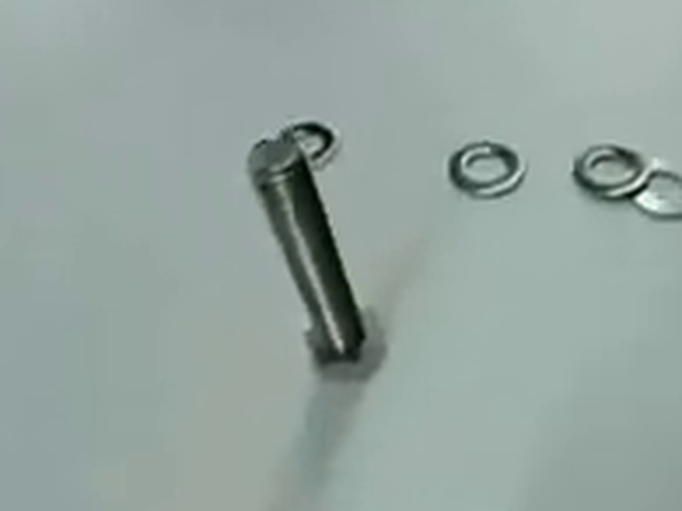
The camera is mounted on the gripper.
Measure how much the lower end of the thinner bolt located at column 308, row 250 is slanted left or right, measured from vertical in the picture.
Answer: Right by 19°
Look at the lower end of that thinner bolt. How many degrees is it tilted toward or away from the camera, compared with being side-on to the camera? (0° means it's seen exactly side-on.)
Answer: Away by 49°
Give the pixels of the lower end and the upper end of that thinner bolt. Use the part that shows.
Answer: column 350, row 366 and column 268, row 135
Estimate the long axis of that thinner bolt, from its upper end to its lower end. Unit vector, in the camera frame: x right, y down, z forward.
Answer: [0.19, 0.63, 0.75]
